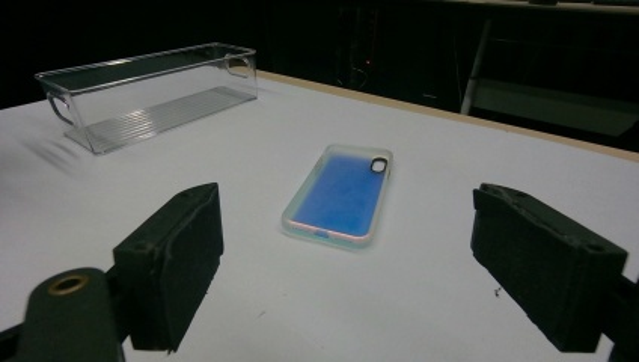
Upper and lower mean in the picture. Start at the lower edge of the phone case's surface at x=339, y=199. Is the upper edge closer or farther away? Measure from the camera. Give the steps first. Normal (right, down, forward): x=0.02, y=-0.84, z=-0.54
Result: Farther away.
